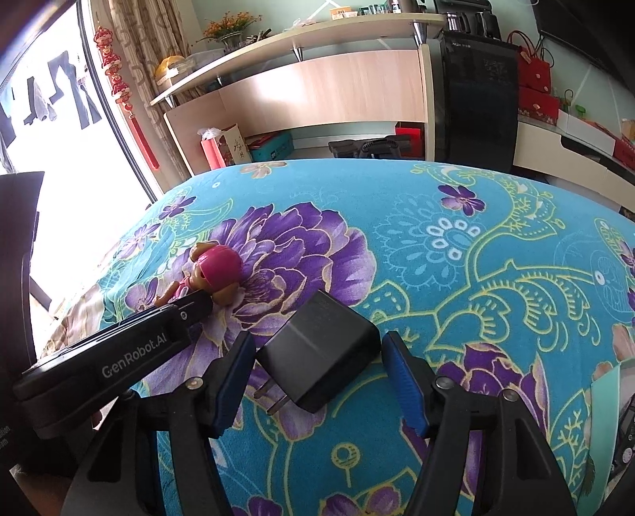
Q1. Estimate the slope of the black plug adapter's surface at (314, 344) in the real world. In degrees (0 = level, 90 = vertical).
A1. 5°

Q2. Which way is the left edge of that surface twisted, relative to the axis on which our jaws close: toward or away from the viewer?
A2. away

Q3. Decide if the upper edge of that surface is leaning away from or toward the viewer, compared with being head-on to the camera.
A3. away

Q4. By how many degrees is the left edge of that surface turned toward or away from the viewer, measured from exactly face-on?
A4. away by 19°

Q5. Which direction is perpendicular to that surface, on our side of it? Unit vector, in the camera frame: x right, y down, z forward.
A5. [-0.29, -0.65, -0.70]

